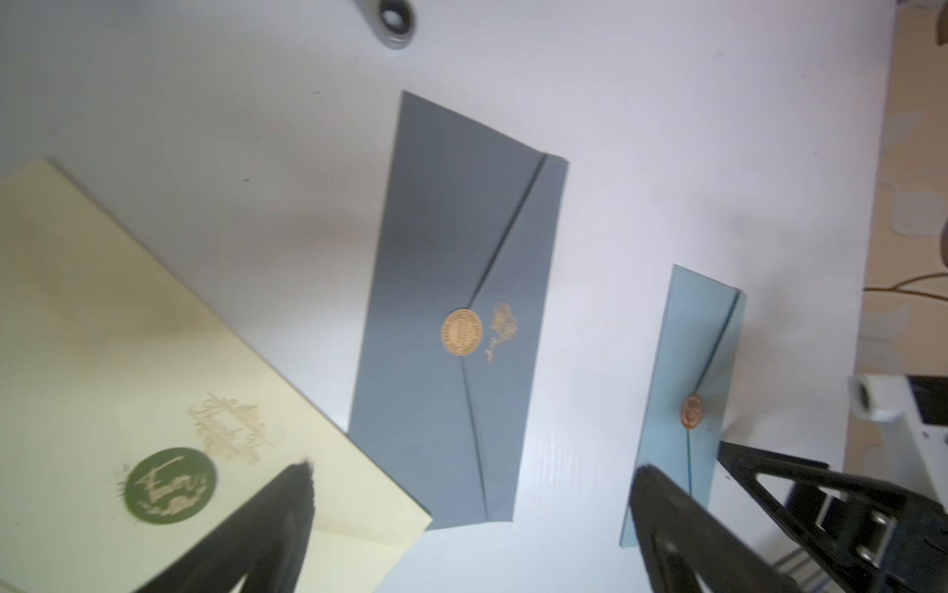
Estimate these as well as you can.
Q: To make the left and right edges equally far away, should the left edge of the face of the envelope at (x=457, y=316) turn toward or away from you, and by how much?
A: Turn it 22 degrees away from me.
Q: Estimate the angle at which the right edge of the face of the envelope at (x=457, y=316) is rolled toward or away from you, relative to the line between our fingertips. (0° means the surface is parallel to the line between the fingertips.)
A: 24 degrees away.
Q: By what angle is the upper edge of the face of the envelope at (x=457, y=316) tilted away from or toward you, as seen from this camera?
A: 8 degrees toward.
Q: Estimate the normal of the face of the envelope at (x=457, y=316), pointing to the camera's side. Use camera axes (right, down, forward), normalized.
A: [0.42, 0.08, -0.91]
